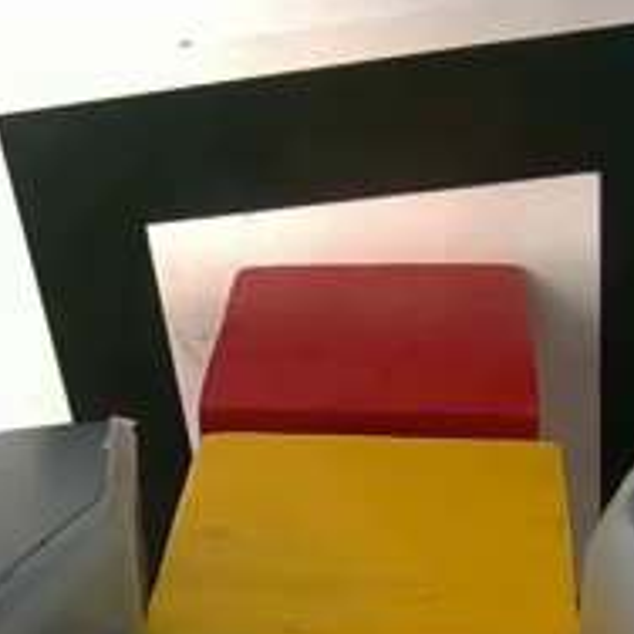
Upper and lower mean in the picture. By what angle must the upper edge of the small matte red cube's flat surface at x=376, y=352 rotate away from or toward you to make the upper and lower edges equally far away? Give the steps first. Normal (right, down, forward): (-0.04, -0.90, -0.43)
Result: turn it 63° toward me
